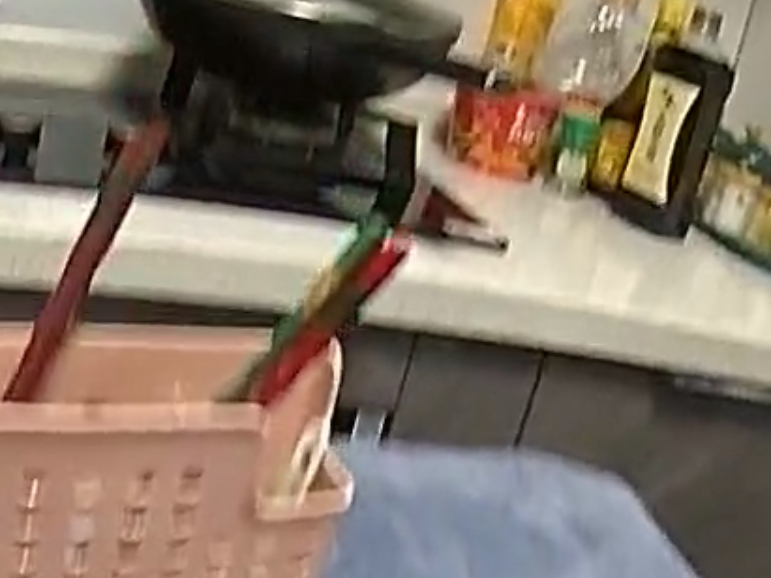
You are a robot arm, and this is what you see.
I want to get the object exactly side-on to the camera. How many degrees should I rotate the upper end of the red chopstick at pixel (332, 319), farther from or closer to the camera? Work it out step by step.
Ends: upper (409, 234); lower (255, 404)
Axis, lower to upper (right, down, forward): (0.67, -0.73, -0.14)
Result: turn it farther from the camera by 11 degrees

